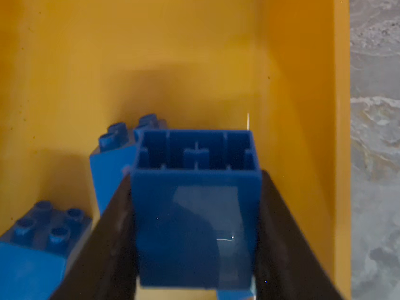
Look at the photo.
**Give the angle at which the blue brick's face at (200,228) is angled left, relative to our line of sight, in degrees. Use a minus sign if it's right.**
1

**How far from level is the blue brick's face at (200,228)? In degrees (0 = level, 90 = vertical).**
17 degrees

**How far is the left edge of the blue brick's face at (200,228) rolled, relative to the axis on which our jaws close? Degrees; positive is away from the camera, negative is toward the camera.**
2

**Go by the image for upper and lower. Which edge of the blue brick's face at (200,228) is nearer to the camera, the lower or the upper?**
upper

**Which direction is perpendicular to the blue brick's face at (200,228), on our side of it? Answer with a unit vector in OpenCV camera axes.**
[-0.01, 0.53, -0.85]

